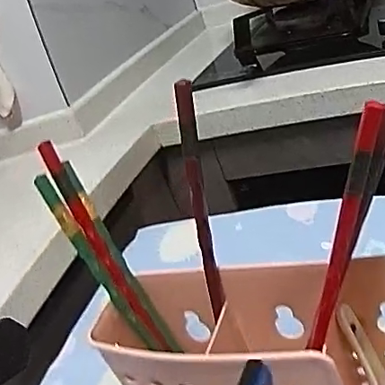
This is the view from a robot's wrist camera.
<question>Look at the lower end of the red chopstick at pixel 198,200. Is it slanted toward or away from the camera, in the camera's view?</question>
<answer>away</answer>
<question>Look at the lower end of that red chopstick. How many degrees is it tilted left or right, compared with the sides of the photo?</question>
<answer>9° right</answer>
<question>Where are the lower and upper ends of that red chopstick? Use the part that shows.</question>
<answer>220,320 and 181,79</answer>
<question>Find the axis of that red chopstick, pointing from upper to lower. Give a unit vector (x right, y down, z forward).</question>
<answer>x=0.16, y=0.92, z=0.36</answer>
